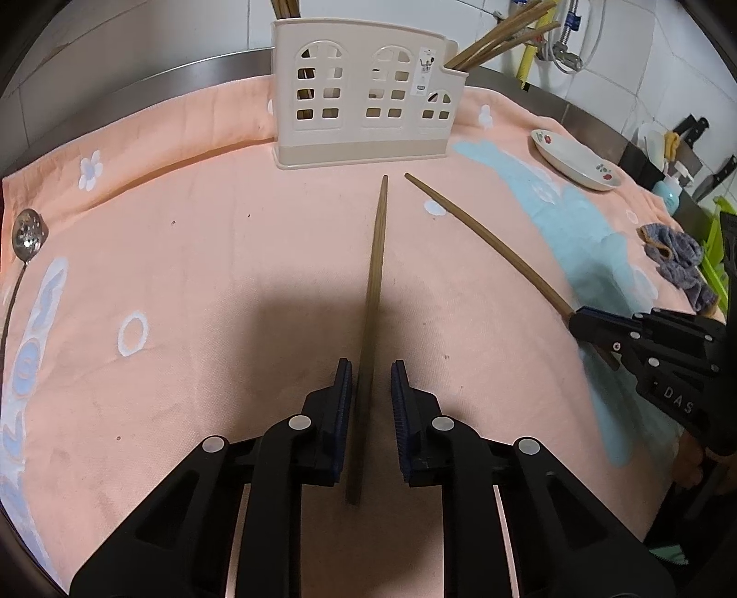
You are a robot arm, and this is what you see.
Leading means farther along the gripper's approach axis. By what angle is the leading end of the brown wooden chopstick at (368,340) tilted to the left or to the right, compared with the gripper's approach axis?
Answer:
To the right by 6 deg.
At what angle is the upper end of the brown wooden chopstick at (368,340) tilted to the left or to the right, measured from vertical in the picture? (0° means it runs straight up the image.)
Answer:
To the right by 6 deg.
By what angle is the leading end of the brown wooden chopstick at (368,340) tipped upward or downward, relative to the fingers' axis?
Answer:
Upward by 37 deg.
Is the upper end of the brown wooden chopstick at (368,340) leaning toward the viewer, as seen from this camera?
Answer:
No.
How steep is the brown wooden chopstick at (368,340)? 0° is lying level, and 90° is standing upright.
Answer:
0 deg.
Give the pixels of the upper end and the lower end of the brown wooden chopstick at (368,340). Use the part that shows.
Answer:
(384,174) and (352,505)
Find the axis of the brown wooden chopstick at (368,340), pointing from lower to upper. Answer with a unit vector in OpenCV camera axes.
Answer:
x=0.09, y=-0.79, z=0.61
